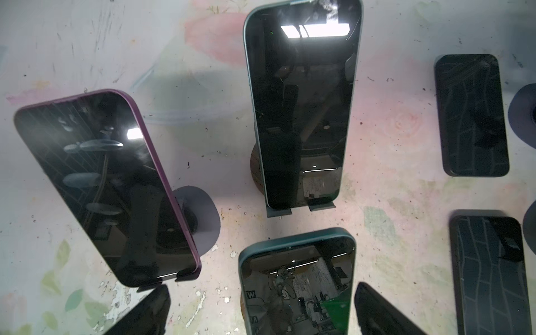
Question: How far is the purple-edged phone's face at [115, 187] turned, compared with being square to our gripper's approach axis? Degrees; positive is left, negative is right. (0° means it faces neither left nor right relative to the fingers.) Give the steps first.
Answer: Normal (right, down, forward): [0.14, 0.32, -0.94]
Fingers: [-0.05, -0.38, 0.92]
Result: -6

